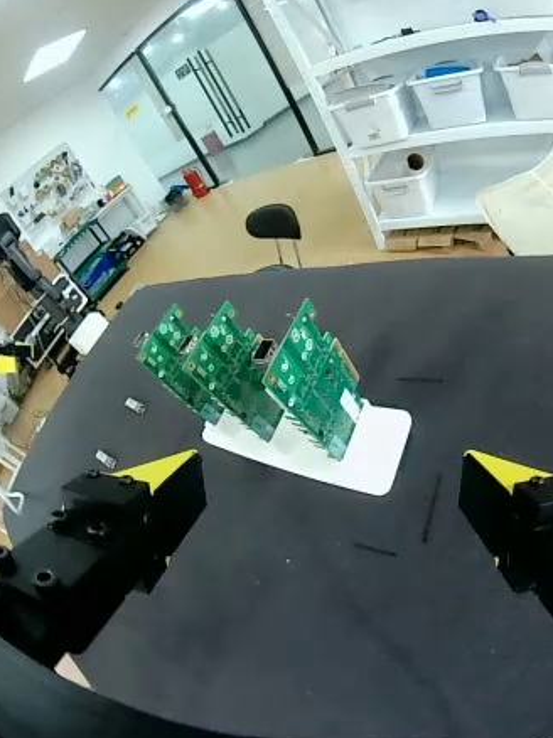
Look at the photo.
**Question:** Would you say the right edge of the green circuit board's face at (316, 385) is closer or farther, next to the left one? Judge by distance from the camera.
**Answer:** Farther

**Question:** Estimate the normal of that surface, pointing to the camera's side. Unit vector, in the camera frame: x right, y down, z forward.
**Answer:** [0.76, 0.10, -0.64]

